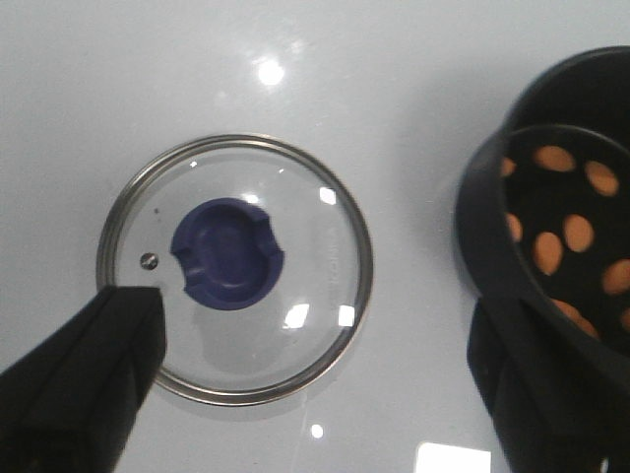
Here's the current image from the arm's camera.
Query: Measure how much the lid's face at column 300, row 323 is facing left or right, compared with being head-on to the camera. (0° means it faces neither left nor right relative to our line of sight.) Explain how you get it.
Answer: Normal (right, down, forward): x=0.05, y=-0.16, z=-0.99
Result: 1 degree right
